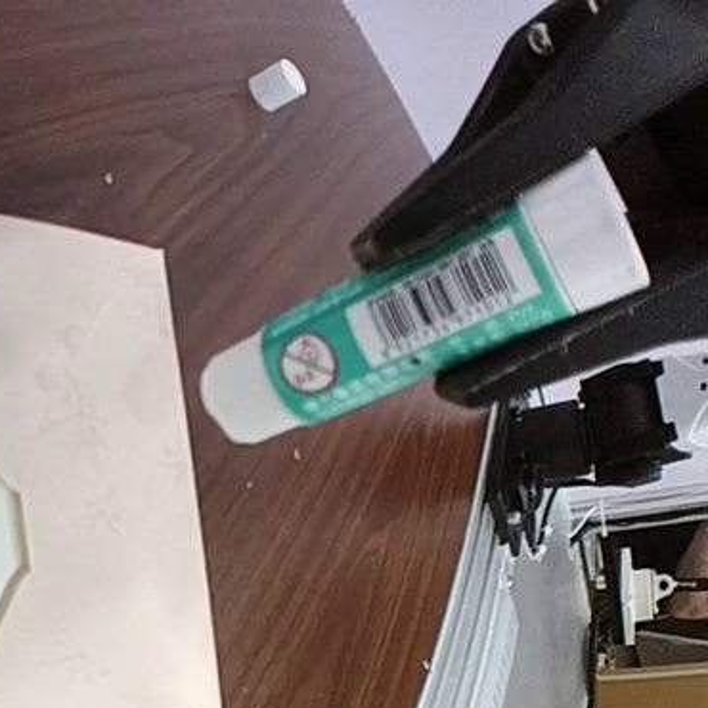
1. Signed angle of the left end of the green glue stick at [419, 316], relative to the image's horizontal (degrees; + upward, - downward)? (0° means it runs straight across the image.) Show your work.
Ends: left [208, 411]; right [633, 222]
Result: -24
